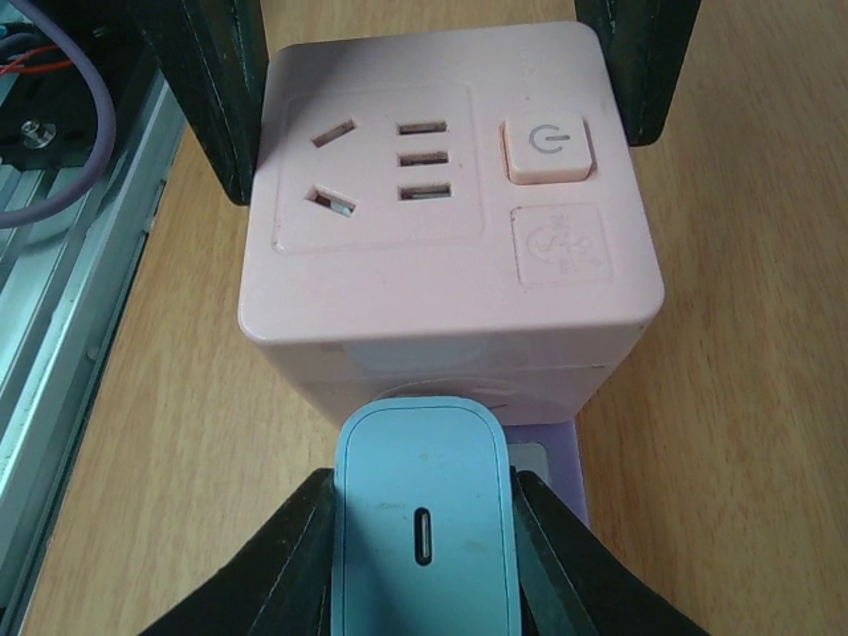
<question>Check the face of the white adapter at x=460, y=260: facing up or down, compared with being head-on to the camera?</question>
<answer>up</answer>
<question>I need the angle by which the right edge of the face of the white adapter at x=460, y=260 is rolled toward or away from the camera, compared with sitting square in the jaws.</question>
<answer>toward the camera by 3 degrees</answer>
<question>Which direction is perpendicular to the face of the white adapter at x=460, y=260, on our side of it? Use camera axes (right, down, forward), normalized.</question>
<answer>(-0.05, -0.40, -0.92)</answer>
